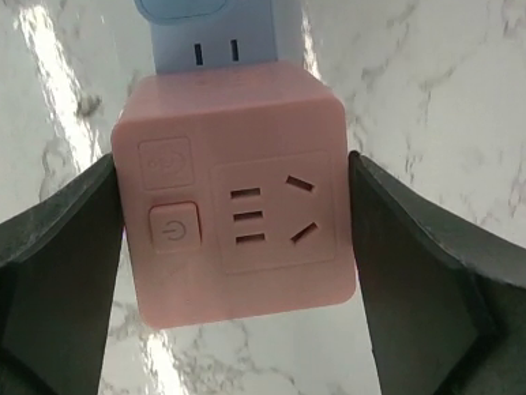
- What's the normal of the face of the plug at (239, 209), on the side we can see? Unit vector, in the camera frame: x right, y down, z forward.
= (0.14, 0.39, -0.91)
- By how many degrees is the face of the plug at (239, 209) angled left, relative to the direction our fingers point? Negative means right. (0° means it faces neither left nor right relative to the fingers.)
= -7
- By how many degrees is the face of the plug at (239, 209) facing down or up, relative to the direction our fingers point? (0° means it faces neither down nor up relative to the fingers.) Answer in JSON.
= {"direction": "up", "degrees": 37}
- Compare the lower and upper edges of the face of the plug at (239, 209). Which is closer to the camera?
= the upper edge
